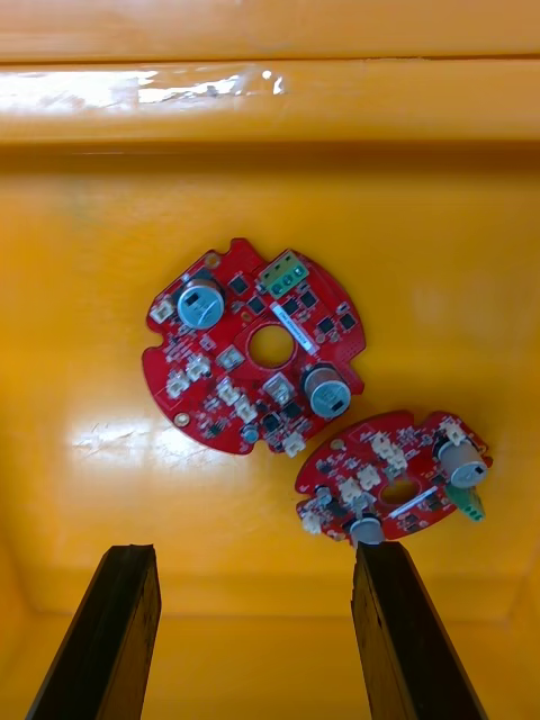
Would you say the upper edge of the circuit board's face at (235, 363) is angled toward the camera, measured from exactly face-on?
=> Yep.
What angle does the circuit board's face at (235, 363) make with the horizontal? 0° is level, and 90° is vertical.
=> 3°.
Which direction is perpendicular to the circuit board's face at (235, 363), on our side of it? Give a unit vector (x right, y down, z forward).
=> [0.01, 0.42, -0.91]
